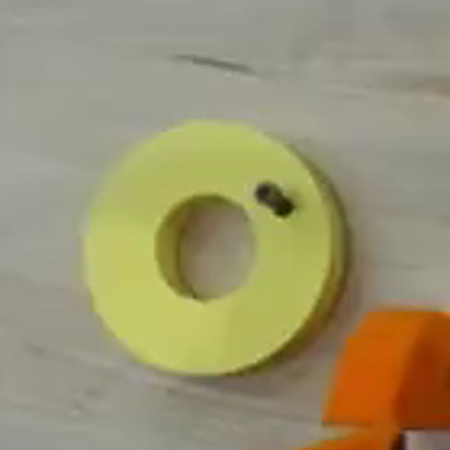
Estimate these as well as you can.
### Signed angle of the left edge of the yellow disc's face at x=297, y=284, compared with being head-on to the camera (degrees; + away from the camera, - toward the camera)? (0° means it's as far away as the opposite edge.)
22

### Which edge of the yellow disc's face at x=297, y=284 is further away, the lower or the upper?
upper

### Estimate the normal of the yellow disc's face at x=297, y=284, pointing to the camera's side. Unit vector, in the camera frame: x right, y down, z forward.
(-0.42, -0.19, -0.89)

